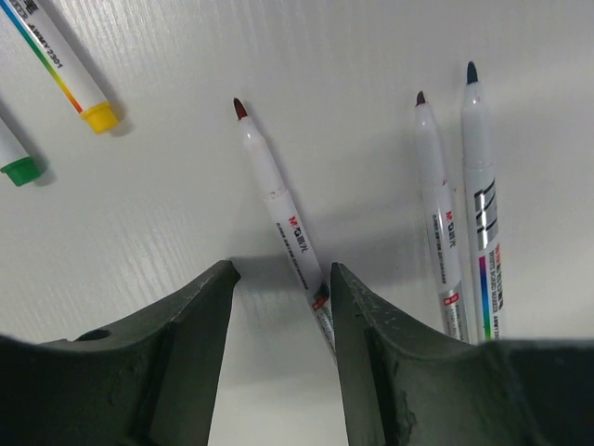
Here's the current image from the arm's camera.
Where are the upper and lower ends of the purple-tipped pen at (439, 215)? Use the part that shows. (421, 91) and (456, 341)
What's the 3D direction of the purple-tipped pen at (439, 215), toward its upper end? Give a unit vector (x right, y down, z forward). (-0.25, -0.92, -0.30)
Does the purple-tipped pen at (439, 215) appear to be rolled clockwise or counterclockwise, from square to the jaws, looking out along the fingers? CCW
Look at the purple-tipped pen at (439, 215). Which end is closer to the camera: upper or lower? Upper
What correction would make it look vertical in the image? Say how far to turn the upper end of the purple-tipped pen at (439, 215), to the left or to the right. Turn it 8° right
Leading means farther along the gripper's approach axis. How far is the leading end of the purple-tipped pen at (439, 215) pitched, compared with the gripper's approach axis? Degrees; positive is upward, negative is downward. 59
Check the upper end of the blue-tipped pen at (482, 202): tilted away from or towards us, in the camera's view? Towards
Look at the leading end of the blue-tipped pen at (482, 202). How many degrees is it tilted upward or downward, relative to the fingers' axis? 59° up
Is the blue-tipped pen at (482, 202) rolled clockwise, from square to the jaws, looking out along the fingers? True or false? False
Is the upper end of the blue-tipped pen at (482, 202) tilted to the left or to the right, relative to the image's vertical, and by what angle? 5° left
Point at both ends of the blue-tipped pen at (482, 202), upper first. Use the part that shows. (470, 61) and (492, 342)
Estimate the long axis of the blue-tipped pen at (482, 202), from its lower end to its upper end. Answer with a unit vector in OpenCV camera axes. (-0.23, -0.93, -0.30)
